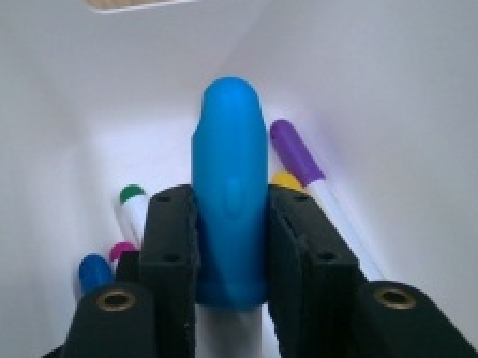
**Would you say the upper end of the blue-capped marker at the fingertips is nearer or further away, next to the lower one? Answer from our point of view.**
further away

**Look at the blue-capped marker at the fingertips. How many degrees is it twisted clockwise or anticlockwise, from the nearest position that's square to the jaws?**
clockwise by 3 deg

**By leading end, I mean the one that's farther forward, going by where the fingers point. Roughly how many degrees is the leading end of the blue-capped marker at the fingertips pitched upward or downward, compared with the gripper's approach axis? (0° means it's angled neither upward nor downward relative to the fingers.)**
up by 56 deg

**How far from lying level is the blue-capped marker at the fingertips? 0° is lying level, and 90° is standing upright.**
9 deg

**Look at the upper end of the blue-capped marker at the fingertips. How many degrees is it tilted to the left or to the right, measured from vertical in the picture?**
right by 1 deg

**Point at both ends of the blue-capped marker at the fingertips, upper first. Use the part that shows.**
[234, 77] and [230, 309]

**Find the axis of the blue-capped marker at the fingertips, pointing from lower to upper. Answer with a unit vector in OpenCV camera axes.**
(0.01, -0.95, 0.30)

